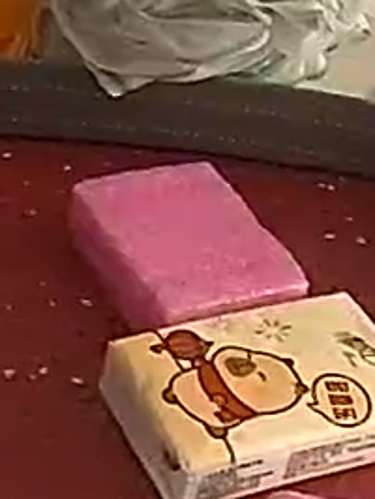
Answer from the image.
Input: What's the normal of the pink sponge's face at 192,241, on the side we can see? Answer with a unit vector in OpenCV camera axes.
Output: (0.18, -0.77, -0.61)
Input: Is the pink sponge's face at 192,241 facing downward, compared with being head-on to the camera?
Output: No
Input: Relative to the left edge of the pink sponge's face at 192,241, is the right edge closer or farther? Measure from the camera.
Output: Farther
